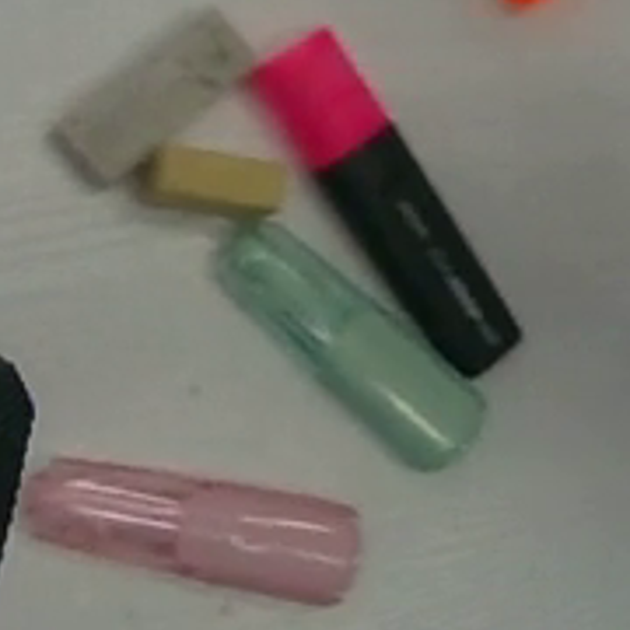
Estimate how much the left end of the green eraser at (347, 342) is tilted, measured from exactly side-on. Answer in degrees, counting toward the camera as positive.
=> 8
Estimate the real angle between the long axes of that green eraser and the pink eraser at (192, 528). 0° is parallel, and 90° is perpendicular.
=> 30 degrees
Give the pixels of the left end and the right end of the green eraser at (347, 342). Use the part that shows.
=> (231, 230) and (462, 454)
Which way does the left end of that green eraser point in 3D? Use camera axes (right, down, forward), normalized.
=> x=-0.71, y=-0.69, z=-0.11
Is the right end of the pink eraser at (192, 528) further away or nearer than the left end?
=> Further away
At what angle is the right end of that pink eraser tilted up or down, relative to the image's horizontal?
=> 11 degrees down
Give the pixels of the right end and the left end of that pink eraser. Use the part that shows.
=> (358, 562) and (20, 494)
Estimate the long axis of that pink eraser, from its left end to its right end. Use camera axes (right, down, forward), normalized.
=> x=0.94, y=0.25, z=0.25
